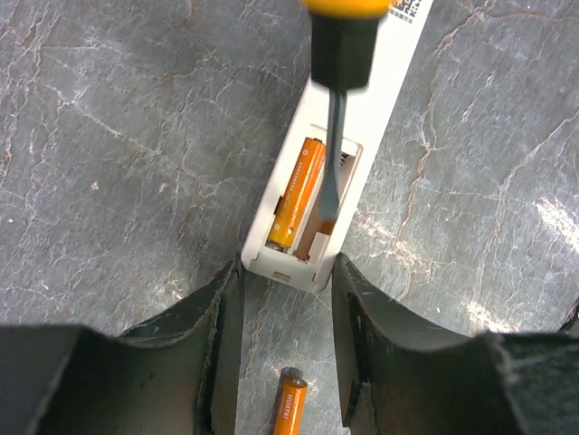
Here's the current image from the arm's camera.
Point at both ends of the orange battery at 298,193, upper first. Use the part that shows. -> 318,139 and 277,246
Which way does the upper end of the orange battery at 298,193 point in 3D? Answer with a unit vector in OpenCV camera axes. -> (0.36, -0.93, -0.03)
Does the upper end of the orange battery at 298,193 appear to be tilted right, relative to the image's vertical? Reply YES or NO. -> YES
